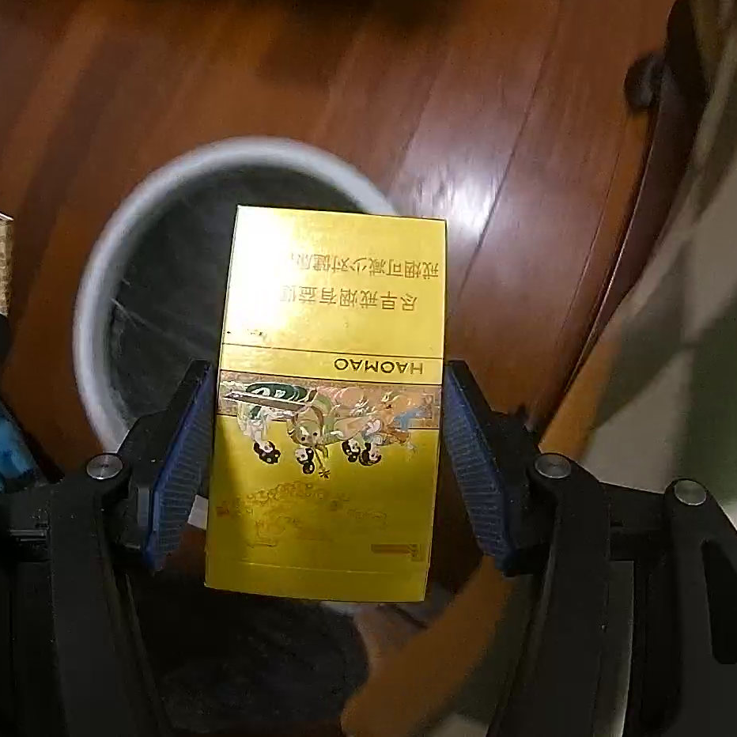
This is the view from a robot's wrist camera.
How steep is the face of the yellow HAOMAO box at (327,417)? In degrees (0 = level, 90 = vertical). 16°
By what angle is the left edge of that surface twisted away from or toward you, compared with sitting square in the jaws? 1° away
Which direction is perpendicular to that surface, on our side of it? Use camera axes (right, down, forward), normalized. [0.07, -0.05, -1.00]
